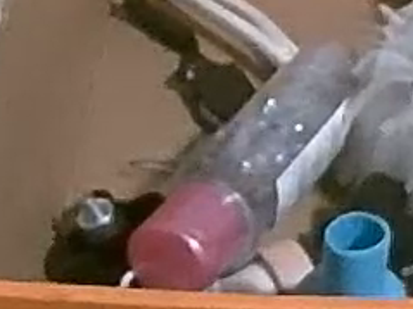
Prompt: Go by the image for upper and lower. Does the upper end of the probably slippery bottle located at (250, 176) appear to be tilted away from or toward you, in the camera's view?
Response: away

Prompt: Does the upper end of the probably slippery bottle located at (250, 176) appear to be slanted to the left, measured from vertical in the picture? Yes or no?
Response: no

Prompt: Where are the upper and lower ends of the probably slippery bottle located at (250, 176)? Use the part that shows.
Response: (350, 47) and (148, 303)

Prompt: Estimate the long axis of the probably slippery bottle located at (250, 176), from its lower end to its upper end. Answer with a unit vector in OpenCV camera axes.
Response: (0.47, -0.54, 0.70)

